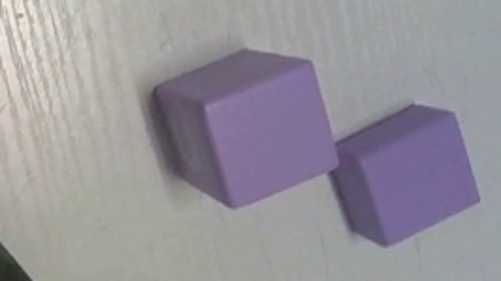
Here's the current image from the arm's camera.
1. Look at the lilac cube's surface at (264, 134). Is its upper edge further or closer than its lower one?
closer
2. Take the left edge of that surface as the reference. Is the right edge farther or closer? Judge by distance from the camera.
farther
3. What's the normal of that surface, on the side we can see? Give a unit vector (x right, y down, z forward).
[0.45, 0.18, -0.87]
